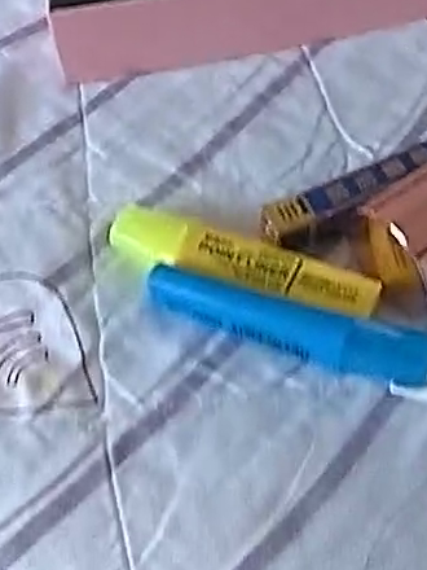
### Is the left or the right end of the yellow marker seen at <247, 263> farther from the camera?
Left.

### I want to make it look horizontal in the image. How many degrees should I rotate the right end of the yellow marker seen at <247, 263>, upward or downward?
Turn it up by 16 degrees.

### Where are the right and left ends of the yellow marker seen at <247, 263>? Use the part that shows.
<383, 298> and <113, 220>

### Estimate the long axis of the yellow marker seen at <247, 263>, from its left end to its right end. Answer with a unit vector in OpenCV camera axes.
(0.92, 0.32, -0.21)

